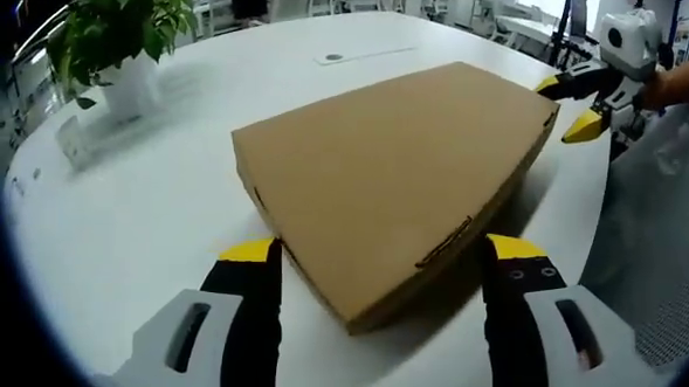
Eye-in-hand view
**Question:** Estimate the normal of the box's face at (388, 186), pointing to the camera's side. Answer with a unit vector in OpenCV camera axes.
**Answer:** [0.05, -0.61, -0.79]

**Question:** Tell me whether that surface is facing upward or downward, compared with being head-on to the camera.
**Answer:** up

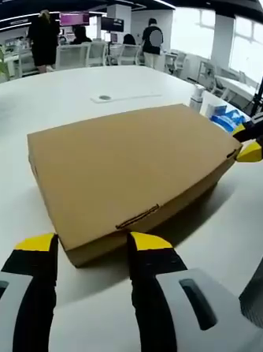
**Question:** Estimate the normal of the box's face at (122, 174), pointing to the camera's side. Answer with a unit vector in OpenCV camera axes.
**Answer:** [0.16, -0.67, -0.73]

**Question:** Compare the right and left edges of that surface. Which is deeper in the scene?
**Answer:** right

